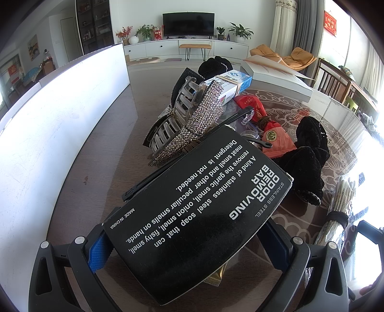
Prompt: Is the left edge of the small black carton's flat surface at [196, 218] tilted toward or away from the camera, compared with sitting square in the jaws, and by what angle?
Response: Away from the camera by 7°

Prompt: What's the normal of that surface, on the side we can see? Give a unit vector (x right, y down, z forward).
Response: (-0.08, -0.52, -0.85)

